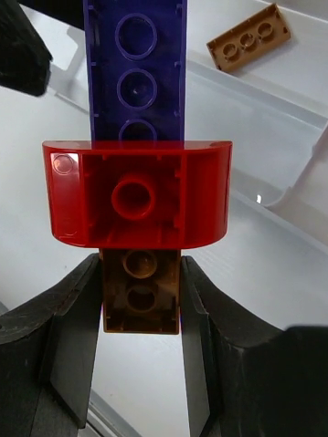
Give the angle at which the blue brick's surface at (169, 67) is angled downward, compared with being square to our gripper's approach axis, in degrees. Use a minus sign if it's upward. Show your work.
Normal (right, down, forward): x=-0.14, y=0.37, z=-0.92
Fingers: x=-0.01, y=-0.77, z=0.64
Result: -28
